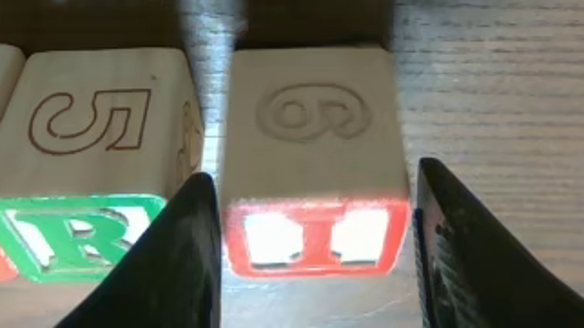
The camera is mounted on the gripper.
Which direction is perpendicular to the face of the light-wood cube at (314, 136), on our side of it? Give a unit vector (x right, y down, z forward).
x=-0.04, y=-0.54, z=-0.84

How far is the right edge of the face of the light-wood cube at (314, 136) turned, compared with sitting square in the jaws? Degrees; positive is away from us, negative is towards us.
-2

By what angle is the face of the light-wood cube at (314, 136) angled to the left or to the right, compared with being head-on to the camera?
left by 1 degree

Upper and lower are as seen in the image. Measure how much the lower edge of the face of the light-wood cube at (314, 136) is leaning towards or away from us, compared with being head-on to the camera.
towards by 35 degrees

